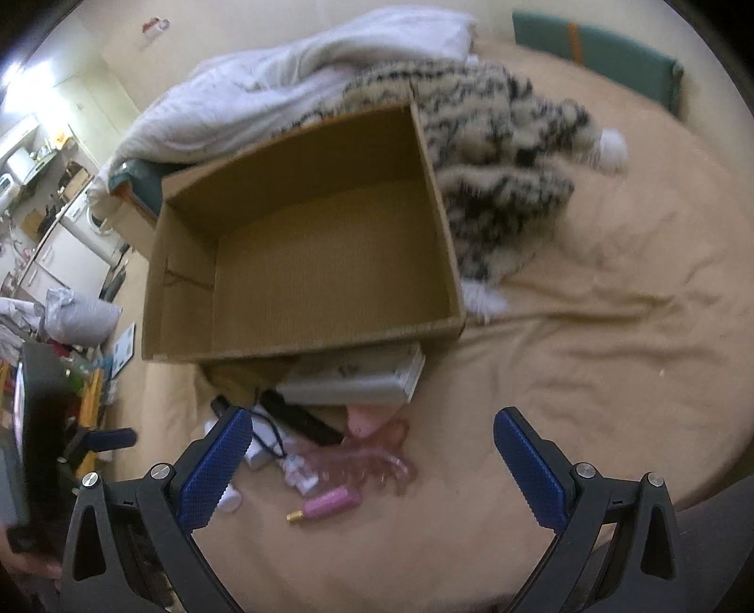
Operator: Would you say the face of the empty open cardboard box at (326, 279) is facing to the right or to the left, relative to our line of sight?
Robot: left
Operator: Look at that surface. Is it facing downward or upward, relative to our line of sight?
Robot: up
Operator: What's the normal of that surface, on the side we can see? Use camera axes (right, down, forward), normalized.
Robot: x=-0.25, y=-0.24, z=-0.94
